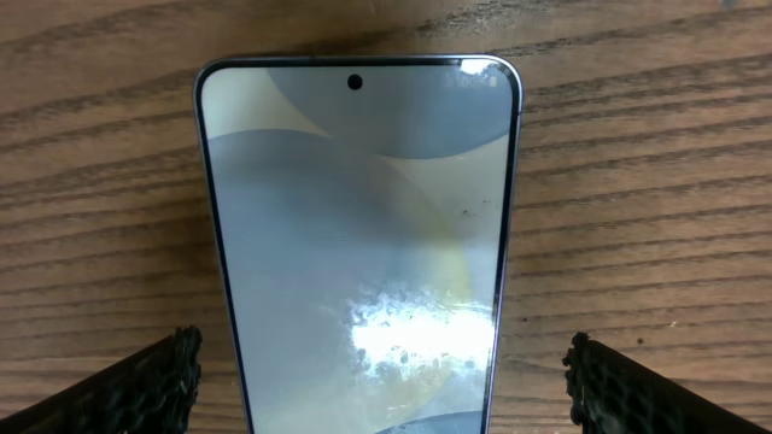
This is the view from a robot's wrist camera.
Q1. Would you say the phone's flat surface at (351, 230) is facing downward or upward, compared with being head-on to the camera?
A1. Down

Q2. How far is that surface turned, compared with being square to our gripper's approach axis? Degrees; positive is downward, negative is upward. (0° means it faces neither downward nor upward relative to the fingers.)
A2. -6

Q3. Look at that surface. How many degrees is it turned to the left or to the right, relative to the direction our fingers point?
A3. 1 deg left

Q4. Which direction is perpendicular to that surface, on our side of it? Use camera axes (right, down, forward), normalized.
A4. (-0.02, 0.34, -0.94)

